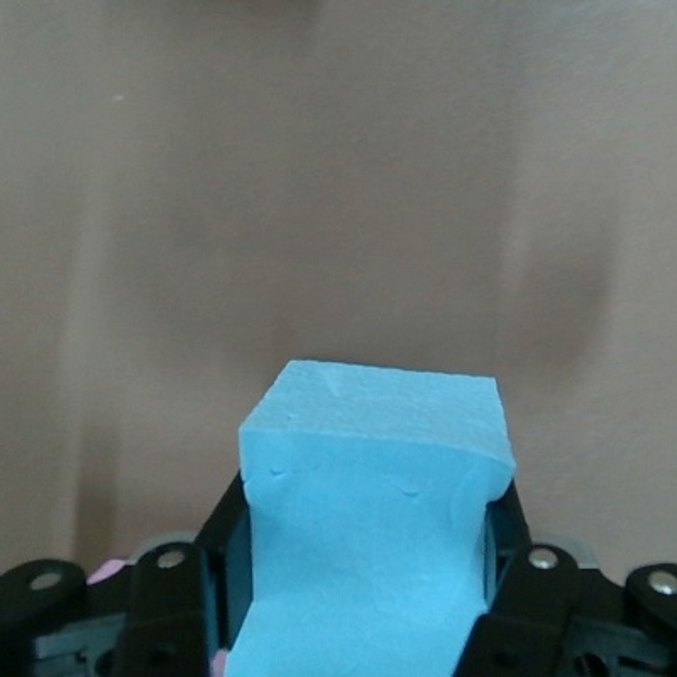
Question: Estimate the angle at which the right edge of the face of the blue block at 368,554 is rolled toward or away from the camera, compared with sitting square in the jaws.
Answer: Toward the camera by 1 degree.

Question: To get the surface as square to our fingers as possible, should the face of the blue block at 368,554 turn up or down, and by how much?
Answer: Turn it up by 4 degrees.

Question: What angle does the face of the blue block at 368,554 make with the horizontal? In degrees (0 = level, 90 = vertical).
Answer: 5 degrees.

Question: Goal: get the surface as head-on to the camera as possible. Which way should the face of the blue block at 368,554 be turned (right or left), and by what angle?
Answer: Turn it right by 5 degrees.

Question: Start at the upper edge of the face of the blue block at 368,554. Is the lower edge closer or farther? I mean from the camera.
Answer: Farther.

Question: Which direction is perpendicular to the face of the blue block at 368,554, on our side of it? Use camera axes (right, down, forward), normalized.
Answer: [-0.13, 0.25, -0.96]

